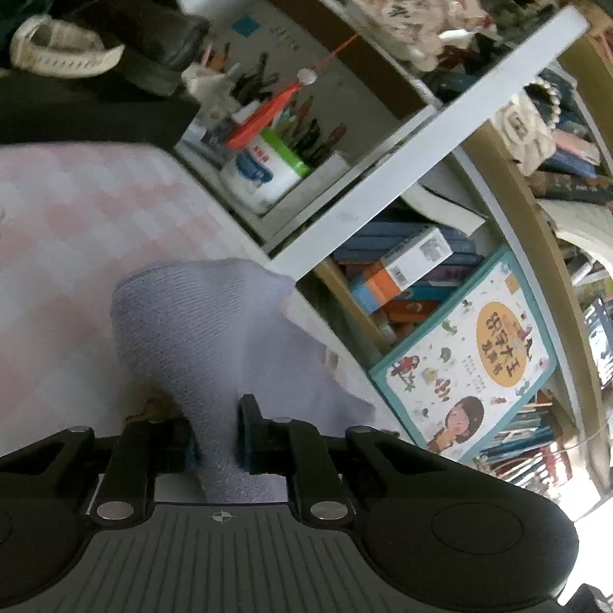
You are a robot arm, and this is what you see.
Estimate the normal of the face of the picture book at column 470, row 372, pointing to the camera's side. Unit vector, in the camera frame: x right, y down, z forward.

[0.16, 0.09, -0.98]

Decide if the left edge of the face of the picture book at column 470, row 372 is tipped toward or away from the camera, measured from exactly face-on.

Toward.

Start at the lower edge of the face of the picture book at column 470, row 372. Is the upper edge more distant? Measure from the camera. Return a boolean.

False

